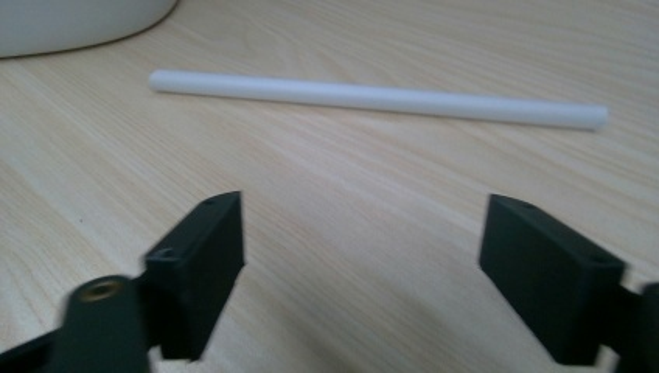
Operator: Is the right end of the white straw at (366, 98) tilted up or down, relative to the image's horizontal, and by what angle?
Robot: 5 degrees down
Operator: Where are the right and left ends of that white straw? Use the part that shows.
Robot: (607, 119) and (149, 79)
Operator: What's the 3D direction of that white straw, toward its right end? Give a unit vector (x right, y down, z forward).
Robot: (0.99, 0.11, -0.07)
